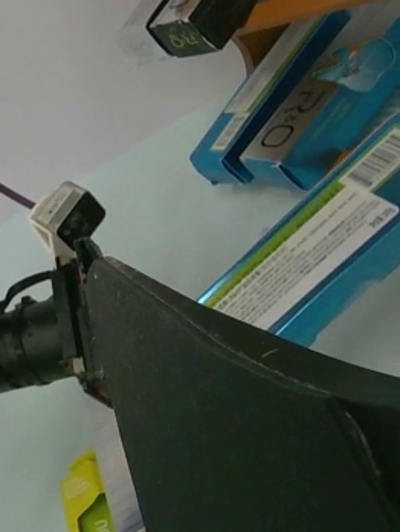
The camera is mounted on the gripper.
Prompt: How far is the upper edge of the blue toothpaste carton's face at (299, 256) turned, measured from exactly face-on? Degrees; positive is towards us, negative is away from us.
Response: -28

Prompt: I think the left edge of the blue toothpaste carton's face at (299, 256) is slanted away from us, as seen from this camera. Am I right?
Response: yes

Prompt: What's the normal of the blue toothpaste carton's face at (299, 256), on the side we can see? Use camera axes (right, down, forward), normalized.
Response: (-0.38, -0.44, -0.82)

